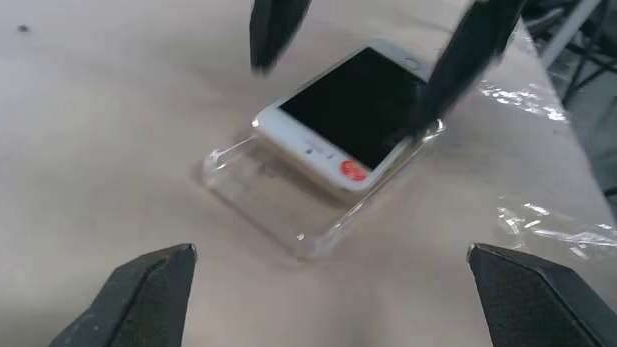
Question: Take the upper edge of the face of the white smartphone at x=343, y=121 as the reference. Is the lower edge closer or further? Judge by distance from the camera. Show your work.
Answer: Normal (right, down, forward): x=0.21, y=-0.69, z=-0.70
Result: Closer.

